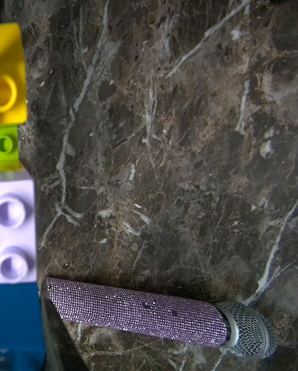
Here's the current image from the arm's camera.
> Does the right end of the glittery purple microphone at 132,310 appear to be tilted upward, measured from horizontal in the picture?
no
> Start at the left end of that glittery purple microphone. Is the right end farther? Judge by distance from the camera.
yes
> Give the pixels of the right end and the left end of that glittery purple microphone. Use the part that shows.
276,336 and 42,294
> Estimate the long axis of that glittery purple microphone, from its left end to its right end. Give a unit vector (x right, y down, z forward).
x=0.83, y=0.15, z=0.53
